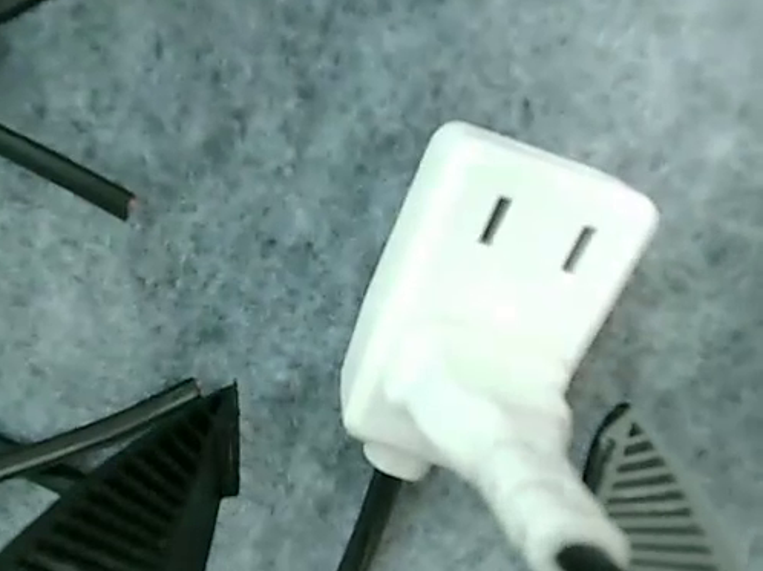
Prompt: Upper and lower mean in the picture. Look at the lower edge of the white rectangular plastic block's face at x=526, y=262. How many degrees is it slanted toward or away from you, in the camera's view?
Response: away from me by 18 deg

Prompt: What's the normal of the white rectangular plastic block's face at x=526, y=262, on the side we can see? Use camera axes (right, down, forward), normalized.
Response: x=0.04, y=0.32, z=-0.94

